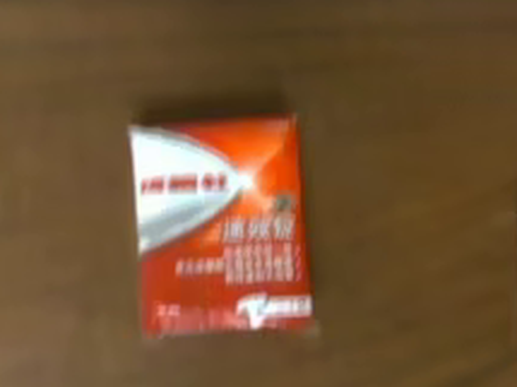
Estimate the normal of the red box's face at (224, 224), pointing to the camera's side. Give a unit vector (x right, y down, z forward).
(0.12, -0.18, -0.98)
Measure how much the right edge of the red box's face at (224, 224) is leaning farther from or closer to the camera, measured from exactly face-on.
farther from the camera by 4°
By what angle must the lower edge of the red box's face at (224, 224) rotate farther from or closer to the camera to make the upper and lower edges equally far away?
turn it farther from the camera by 8°
